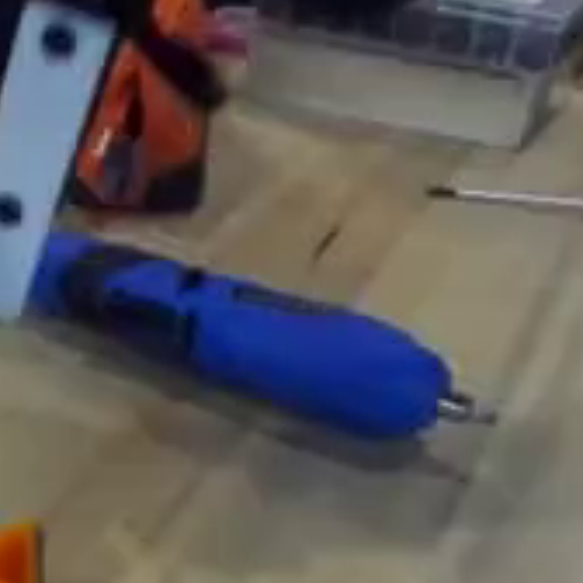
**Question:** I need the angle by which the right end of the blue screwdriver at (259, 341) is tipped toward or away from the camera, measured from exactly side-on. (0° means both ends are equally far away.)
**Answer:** 22° toward the camera

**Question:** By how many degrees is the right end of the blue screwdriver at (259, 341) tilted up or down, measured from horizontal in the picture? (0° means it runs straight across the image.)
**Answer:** 19° down

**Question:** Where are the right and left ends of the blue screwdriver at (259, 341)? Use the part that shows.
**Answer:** (490, 420) and (39, 264)

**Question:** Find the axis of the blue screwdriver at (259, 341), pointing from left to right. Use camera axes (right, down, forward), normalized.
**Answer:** x=0.88, y=0.30, z=-0.36

